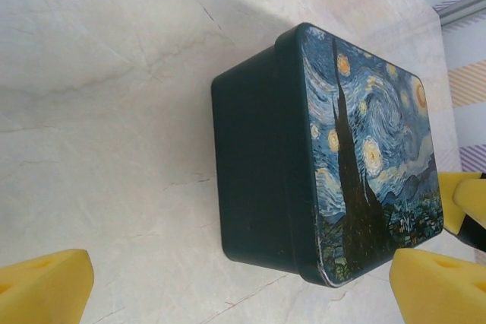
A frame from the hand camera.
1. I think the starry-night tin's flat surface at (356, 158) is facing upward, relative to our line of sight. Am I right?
Yes
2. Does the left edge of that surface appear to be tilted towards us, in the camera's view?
Yes
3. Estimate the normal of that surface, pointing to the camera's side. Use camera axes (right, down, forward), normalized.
x=0.65, y=-0.11, z=-0.75
